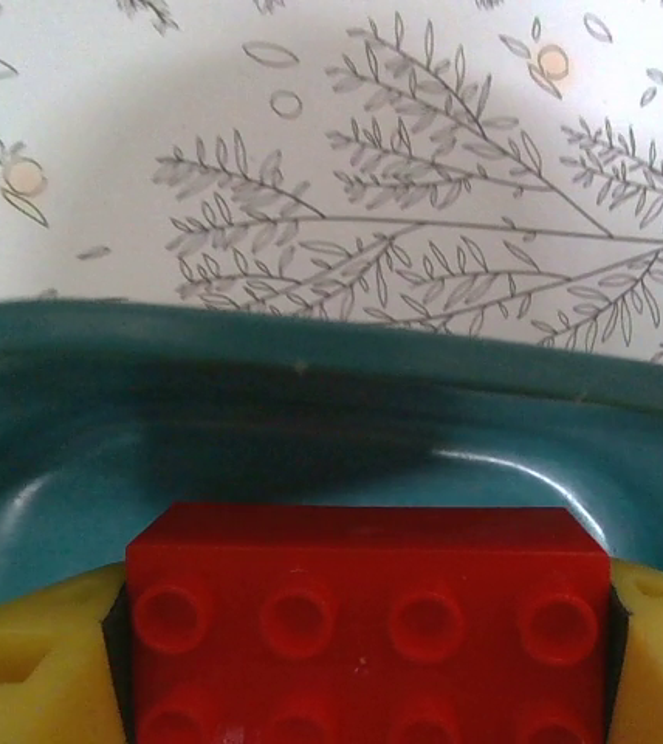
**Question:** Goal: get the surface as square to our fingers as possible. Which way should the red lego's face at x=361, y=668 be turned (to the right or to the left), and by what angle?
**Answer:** Turn it left by 1 deg.

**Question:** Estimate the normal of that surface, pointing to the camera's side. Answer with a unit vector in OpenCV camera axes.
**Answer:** (-0.03, 0.01, -1.00)

